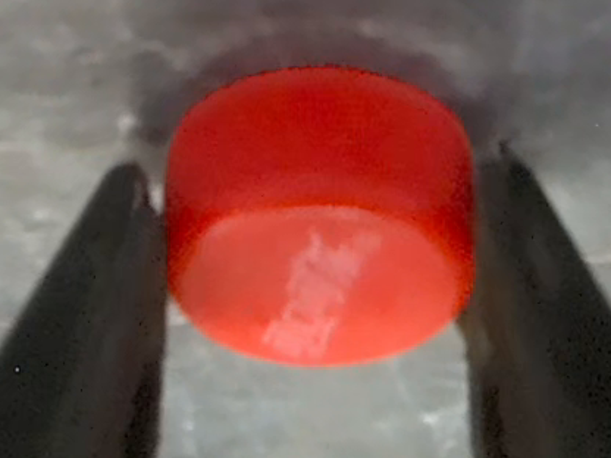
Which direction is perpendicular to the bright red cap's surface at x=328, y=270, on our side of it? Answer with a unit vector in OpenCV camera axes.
[-0.01, 0.81, -0.59]
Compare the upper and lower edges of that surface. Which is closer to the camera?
Upper
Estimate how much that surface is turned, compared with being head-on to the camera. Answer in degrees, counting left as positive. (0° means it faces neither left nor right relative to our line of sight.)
0
